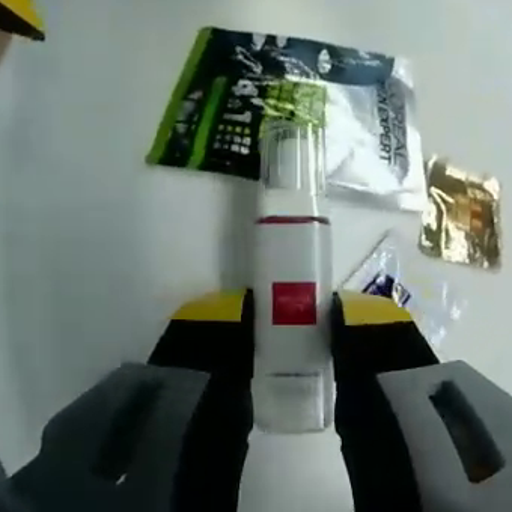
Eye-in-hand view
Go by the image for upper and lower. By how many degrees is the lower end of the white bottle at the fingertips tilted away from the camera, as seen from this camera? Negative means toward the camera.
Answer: -4
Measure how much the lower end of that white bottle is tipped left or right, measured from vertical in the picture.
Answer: 0 deg
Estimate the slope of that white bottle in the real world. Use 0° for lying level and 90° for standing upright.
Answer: 3 deg
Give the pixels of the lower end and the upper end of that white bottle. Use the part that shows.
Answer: (292, 432) and (294, 122)
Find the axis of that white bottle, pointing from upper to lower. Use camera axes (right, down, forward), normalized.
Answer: (-0.04, 0.99, -0.12)
